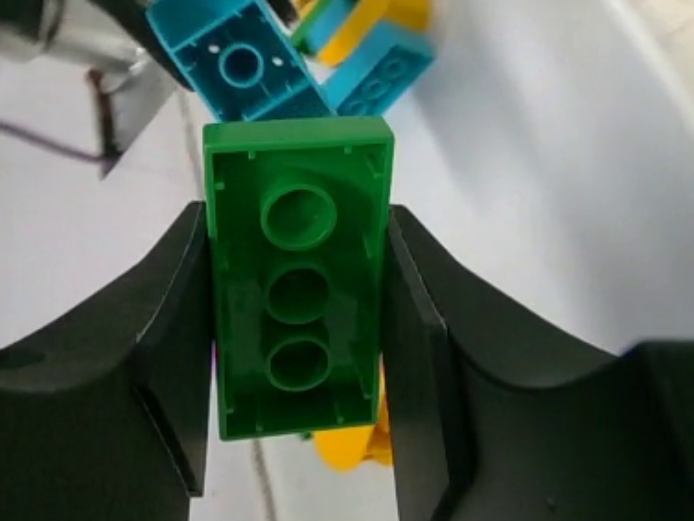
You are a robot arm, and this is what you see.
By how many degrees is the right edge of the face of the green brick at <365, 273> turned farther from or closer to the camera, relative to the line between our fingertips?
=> farther from the camera by 6 degrees
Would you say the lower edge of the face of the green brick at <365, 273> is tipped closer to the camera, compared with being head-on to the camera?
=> no
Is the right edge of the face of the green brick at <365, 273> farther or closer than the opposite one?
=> farther
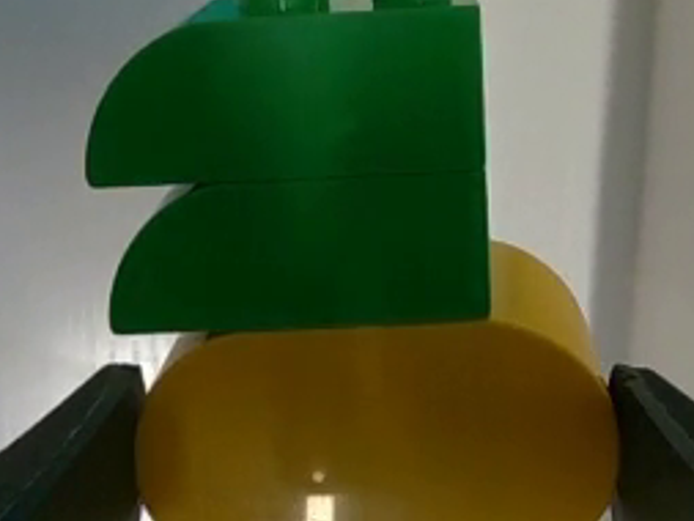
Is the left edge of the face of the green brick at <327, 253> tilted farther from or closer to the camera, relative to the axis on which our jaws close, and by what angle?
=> farther from the camera by 1 degree
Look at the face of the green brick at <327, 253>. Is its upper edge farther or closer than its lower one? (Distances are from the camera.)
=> closer
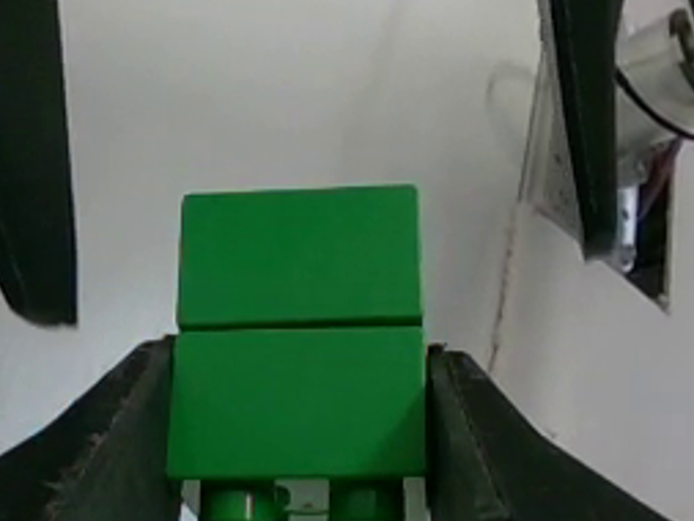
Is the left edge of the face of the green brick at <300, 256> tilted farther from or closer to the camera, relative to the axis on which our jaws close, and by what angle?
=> farther from the camera by 5 degrees
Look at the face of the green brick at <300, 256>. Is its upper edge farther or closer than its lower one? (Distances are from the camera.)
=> farther
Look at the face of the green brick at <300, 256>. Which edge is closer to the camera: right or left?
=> the right edge
